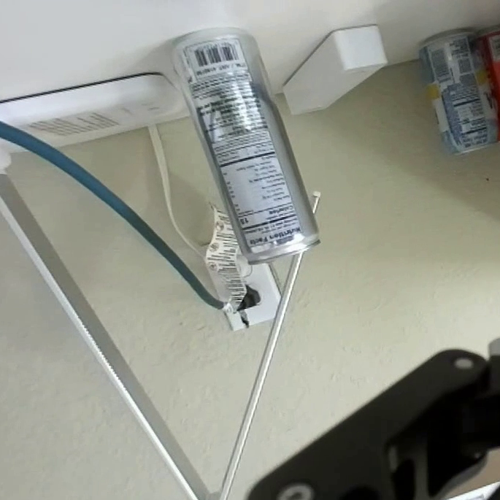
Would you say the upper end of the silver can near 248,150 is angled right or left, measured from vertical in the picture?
left
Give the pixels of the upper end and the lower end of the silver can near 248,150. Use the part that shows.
211,29 and 281,257
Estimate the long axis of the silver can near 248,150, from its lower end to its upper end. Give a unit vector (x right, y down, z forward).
x=-0.28, y=-0.96, z=-0.09
